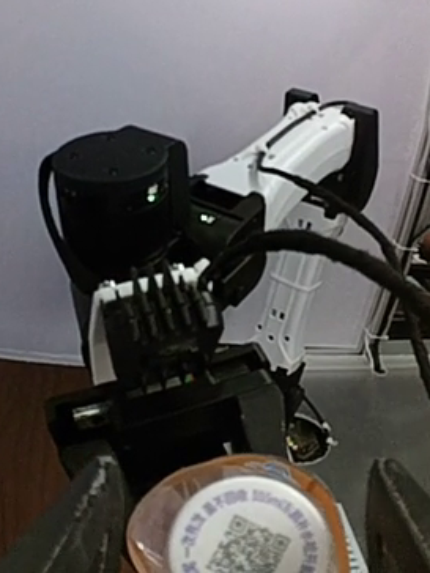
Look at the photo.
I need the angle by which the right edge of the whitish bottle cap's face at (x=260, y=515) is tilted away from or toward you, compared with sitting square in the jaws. 0 degrees.
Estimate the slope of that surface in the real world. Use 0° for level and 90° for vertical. 20 degrees.
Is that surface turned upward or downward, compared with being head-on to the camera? Up.
